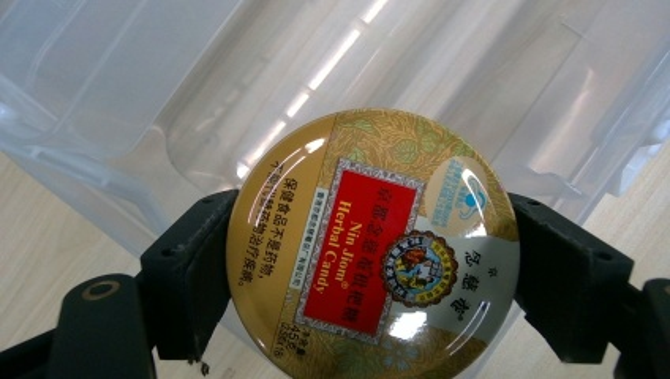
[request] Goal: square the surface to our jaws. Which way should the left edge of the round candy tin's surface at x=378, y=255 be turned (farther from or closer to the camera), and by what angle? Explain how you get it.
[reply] Normal (right, down, forward): x=-0.03, y=0.02, z=-1.00
Line between the fingertips: x=1.00, y=0.00, z=0.00
Result: turn it closer to the camera by 2°
